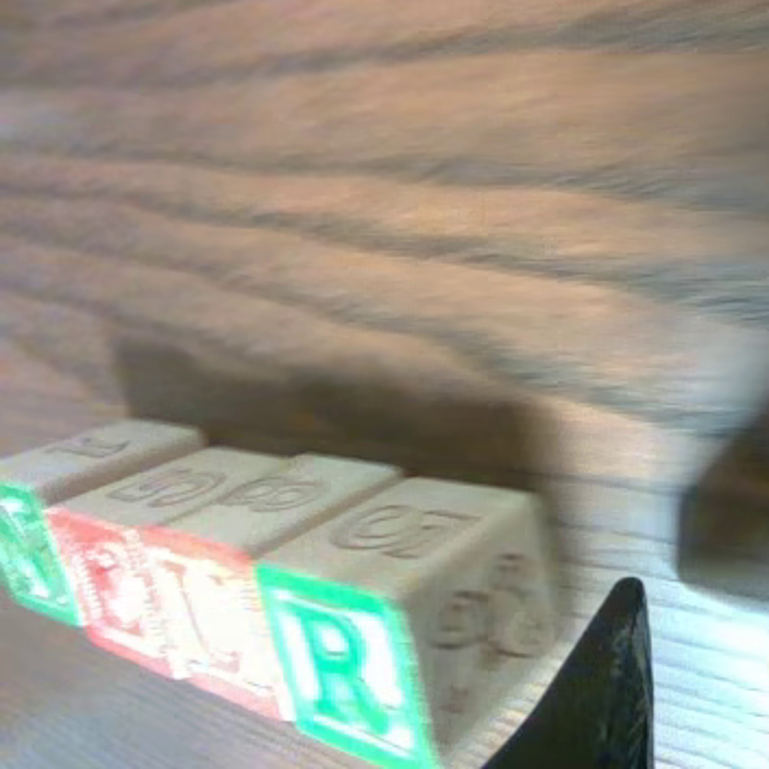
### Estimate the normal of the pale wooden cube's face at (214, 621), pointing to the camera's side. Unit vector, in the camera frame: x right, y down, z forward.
(-0.75, 0.28, -0.60)

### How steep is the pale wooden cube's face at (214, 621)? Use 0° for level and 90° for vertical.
1°.

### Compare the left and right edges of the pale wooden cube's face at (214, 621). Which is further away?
The left edge.

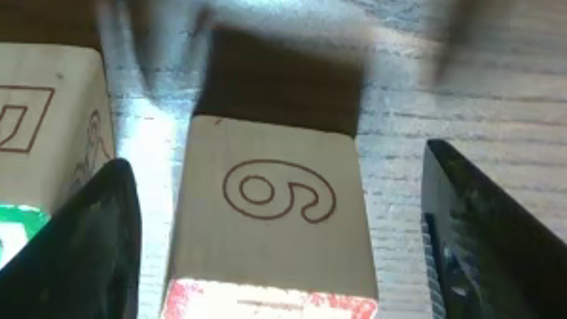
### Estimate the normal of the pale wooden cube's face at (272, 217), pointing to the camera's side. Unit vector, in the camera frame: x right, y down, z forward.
(0.17, -0.67, -0.72)

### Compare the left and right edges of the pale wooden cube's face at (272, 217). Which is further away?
The right edge.

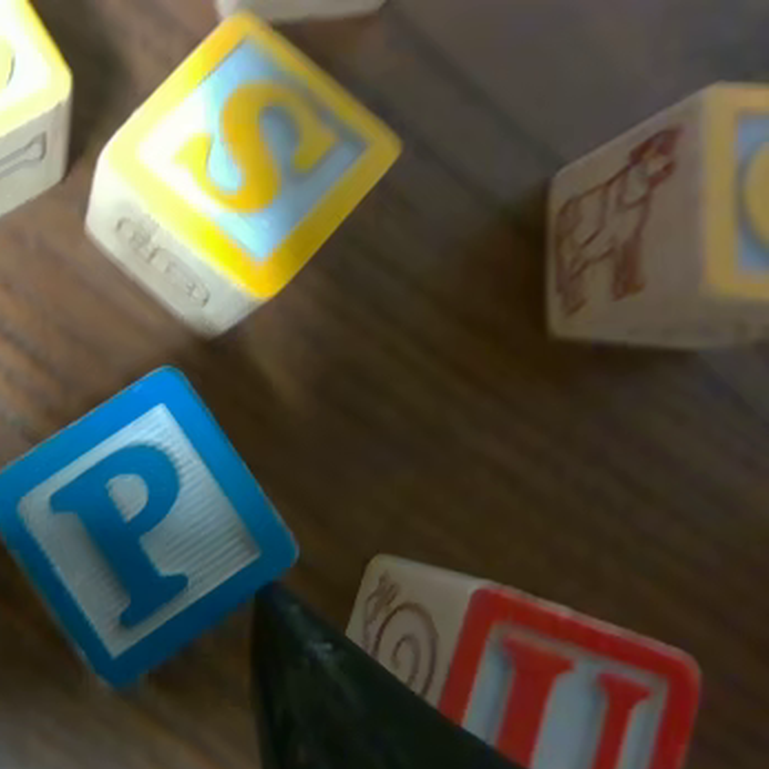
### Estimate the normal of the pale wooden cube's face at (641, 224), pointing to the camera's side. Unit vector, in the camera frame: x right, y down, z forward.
(-0.90, -0.08, -0.44)

